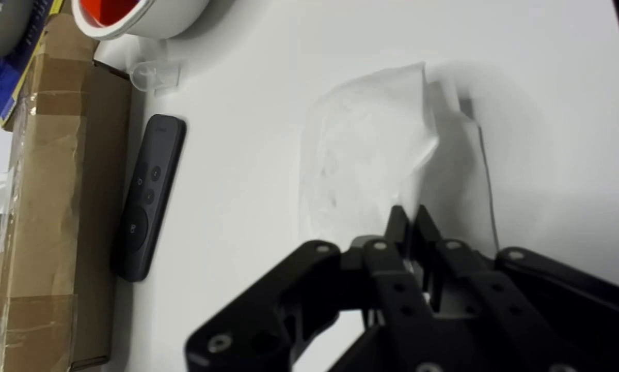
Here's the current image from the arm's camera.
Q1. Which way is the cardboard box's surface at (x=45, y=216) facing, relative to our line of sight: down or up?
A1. Up.

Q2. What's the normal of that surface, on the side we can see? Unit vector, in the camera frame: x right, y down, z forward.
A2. [0.19, -0.20, -0.96]

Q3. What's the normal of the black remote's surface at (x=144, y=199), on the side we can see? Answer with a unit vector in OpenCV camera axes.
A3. [-0.55, -0.16, -0.82]

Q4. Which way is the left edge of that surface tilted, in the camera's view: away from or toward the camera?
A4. Away.

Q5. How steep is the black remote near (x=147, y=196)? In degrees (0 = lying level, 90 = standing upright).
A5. 0 degrees.

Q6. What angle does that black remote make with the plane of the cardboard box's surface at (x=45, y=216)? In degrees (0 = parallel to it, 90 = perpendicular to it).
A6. 12 degrees.

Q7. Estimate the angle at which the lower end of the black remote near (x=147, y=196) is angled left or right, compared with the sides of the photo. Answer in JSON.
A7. {"direction": "left", "degrees": 15}

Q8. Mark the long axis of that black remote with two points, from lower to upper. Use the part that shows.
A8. (x=125, y=280) and (x=168, y=115)

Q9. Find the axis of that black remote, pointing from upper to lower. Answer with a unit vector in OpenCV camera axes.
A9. [-0.24, 0.97, -0.04]

